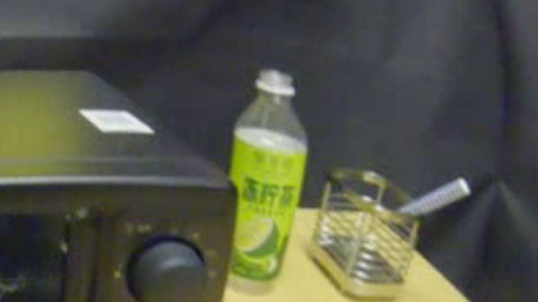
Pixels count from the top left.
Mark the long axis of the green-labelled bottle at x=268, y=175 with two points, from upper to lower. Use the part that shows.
x=269, y=68 and x=255, y=283
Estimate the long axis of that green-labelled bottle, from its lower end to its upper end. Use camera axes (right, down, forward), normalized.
x=0.12, y=-0.99, z=-0.10
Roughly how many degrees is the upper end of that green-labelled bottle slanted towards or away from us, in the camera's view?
9° towards
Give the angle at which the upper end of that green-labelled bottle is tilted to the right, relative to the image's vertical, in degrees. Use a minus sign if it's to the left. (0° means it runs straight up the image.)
4
